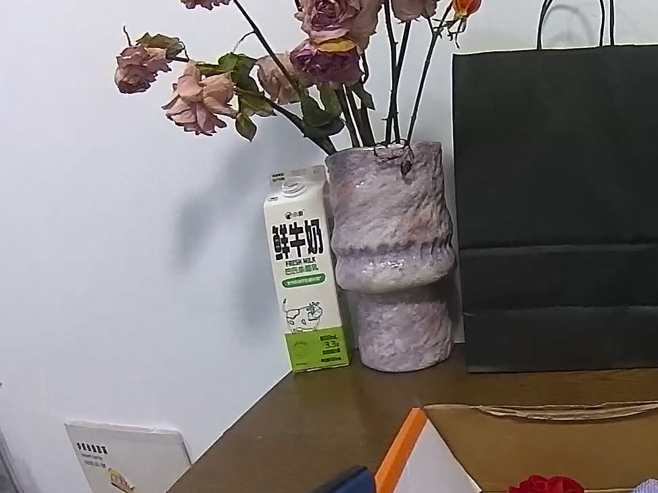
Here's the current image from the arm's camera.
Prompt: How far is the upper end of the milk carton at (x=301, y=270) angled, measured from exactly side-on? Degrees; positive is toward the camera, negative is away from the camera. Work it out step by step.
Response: Ends: upper (x=289, y=169); lower (x=320, y=370)
Axis, lower to upper (right, down, forward): [-0.15, -0.99, -0.08]
Result: 7

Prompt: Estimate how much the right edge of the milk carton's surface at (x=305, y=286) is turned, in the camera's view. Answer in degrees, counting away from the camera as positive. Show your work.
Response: Normal (right, down, forward): [-0.20, 0.12, -0.97]
Result: -14

